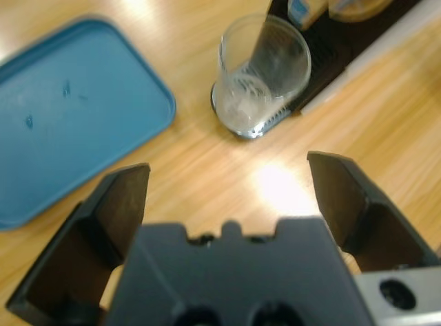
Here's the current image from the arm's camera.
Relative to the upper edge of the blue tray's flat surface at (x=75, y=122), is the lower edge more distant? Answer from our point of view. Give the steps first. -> Normal (right, down, forward): x=0.13, y=-0.19, z=-0.97
Result: Nope.
